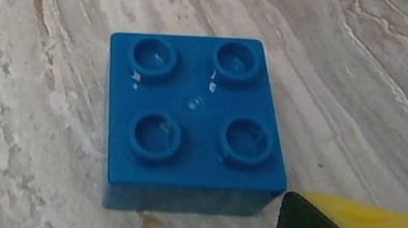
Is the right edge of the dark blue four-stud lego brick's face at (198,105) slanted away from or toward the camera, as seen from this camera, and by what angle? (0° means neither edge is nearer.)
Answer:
15° away
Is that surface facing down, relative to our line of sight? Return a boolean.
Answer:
false
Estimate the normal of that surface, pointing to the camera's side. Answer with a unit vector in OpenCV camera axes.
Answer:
(0.25, -0.37, -0.90)
